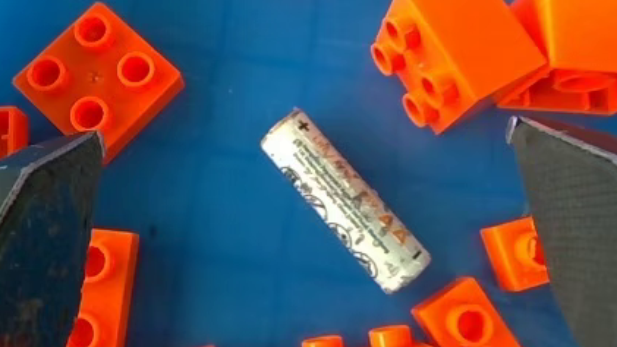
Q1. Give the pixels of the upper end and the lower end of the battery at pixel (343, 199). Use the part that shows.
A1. (278, 123) and (412, 280)

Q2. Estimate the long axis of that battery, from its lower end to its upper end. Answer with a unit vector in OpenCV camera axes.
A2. (-0.64, -0.76, 0.05)

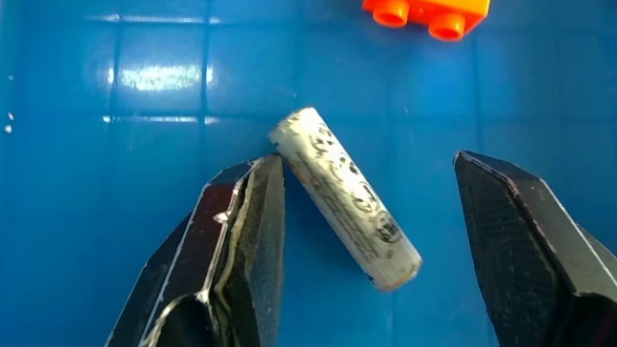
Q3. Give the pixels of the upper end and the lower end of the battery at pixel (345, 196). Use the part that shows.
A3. (289, 115) and (405, 283)

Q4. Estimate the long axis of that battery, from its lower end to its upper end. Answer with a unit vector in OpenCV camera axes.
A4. (-0.57, -0.82, 0.01)

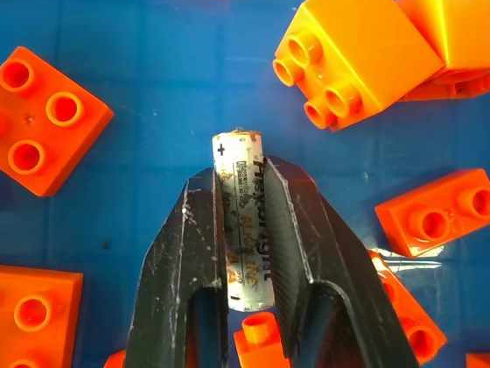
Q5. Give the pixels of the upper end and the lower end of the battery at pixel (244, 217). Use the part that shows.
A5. (237, 129) and (251, 311)

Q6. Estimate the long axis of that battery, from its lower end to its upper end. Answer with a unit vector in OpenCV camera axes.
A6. (-0.08, -1.00, -0.01)

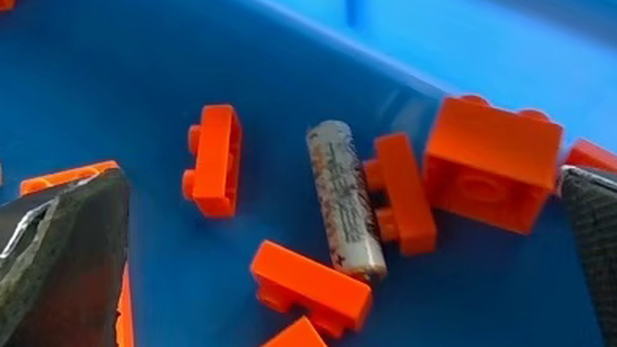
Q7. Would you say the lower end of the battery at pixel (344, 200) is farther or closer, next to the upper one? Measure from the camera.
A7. closer

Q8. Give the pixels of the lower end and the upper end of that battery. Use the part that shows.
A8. (366, 282) and (323, 121)

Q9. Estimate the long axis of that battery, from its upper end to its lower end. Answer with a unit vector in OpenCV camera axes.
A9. (0.21, 0.87, -0.45)

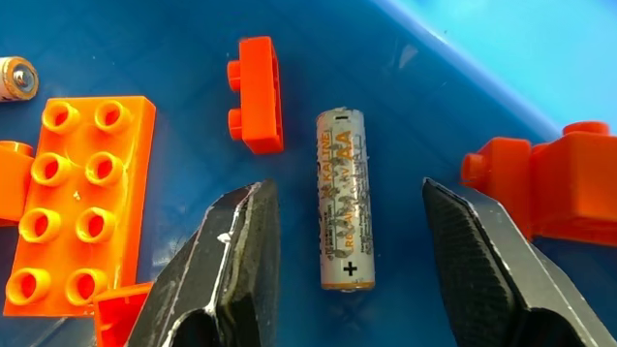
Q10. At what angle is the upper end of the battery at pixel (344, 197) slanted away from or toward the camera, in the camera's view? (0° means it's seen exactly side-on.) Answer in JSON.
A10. {"direction": "away", "degrees": 7}

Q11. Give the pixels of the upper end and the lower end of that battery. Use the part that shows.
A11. (341, 107) and (347, 291)

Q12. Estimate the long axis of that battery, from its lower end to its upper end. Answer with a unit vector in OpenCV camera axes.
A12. (-0.01, -0.98, 0.18)

